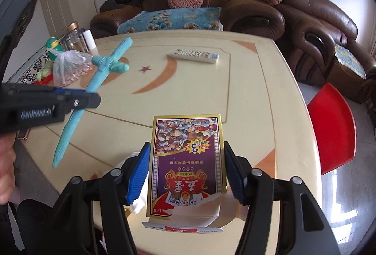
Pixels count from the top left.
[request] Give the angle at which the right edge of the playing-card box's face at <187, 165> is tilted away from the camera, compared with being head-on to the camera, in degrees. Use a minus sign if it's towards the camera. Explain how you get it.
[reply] Normal (right, down, forward): [-0.08, -0.45, -0.89]
Result: -5
